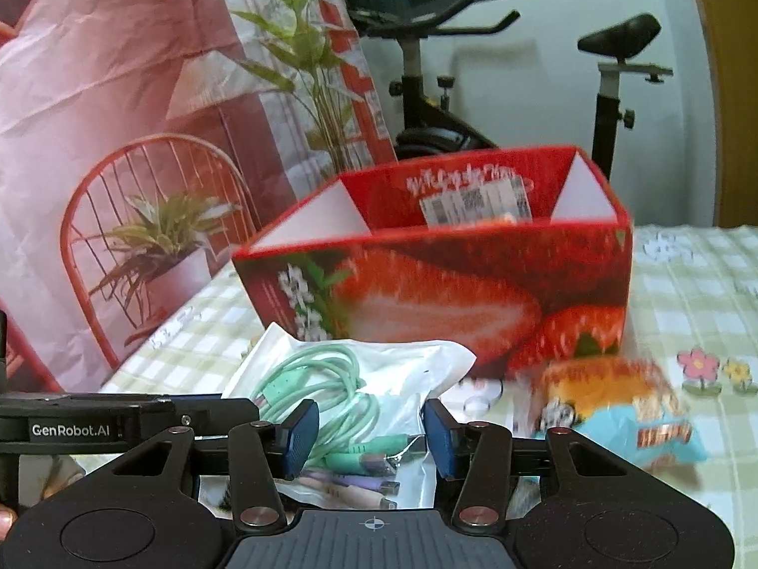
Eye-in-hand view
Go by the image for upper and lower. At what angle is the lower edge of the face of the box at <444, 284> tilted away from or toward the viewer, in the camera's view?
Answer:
away from the viewer by 33°
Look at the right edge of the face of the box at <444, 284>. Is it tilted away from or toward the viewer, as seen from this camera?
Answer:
toward the viewer
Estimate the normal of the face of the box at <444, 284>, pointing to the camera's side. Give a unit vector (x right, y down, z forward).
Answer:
x=-0.35, y=0.53, z=-0.77
